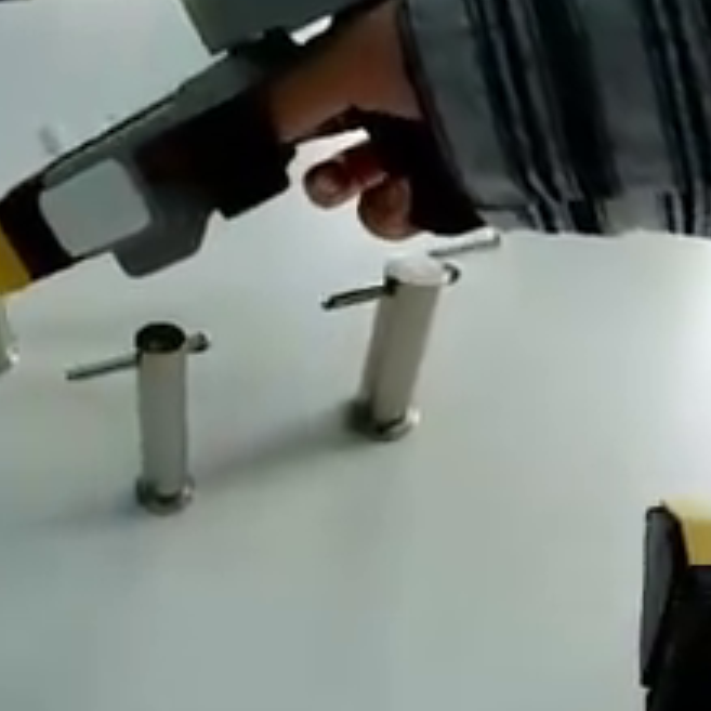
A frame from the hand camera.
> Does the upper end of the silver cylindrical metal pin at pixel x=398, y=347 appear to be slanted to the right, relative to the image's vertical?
Yes
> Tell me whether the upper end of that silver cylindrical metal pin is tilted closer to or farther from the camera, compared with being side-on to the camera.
Closer to the camera
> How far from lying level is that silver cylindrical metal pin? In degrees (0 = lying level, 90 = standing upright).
89°
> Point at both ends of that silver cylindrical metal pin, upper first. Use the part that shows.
x=417, y=255 and x=377, y=438
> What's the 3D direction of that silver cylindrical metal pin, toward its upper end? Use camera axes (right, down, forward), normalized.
(0.13, -0.77, -0.62)
